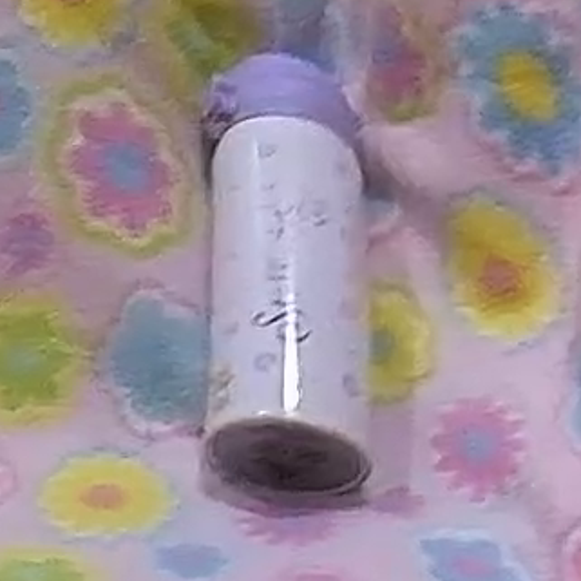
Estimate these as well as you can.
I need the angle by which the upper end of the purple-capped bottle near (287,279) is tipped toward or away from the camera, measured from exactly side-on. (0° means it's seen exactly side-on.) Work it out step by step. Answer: Ends: upper (267,53); lower (292,507)
Axis, lower to upper (right, down, forward): x=0.00, y=-0.83, z=0.55
Result: away by 35 degrees
